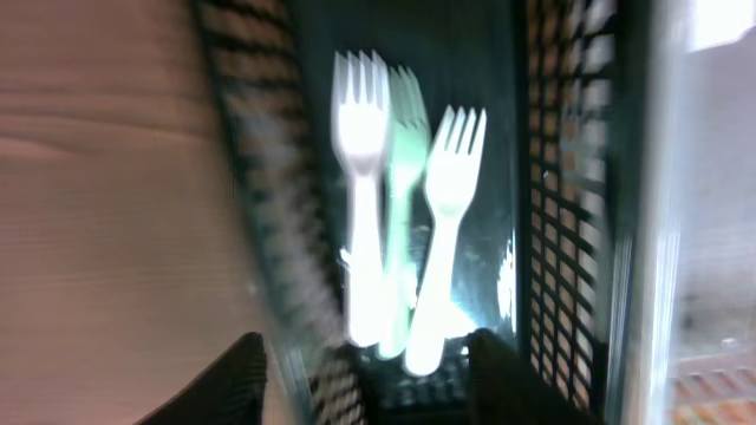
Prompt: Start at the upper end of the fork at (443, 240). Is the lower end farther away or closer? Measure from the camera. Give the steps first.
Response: Ends: lower (421, 376); upper (464, 106)
Axis, upper to lower (right, down, forward): [-0.08, 0.93, 0.36]
Result: Farther away.

